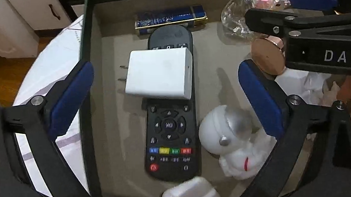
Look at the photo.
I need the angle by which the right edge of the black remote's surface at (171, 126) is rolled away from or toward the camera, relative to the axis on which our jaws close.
Toward by 2°
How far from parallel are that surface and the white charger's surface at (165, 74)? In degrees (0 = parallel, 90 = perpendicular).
3°
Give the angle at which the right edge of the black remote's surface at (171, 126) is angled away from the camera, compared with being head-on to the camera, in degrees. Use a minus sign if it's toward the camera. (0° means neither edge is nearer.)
1
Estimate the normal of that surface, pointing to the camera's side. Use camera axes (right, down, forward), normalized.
[0.04, -0.11, -0.99]
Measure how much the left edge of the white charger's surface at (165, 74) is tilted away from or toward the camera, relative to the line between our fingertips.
Away by 4°
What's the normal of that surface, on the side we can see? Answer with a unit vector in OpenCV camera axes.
[0.01, -0.06, -1.00]
